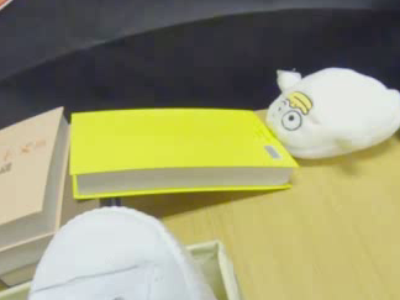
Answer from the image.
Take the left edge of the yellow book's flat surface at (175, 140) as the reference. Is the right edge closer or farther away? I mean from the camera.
Farther away

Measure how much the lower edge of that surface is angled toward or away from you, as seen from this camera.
Toward me by 58°

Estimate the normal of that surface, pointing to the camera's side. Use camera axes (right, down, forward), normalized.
(0.16, -0.82, -0.54)

